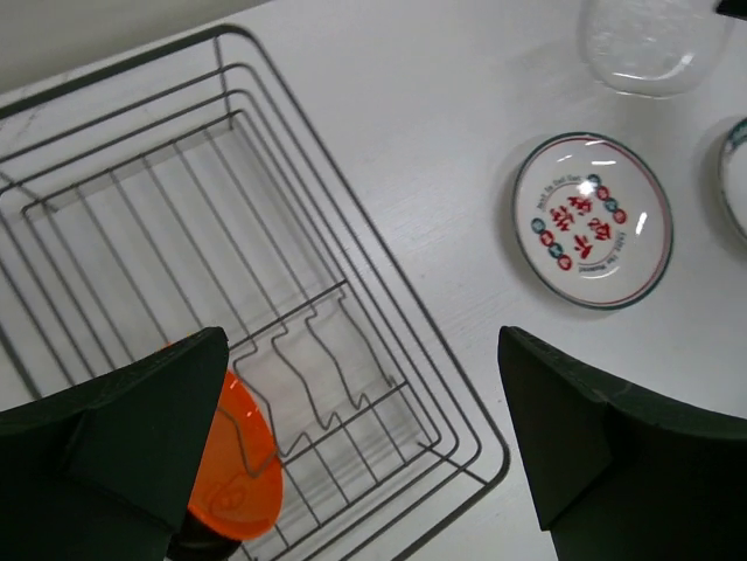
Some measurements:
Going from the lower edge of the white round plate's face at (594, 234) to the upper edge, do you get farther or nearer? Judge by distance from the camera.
Farther.
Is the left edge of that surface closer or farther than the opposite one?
Closer.
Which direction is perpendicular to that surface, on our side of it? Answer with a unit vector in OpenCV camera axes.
(0.19, -0.15, -0.97)
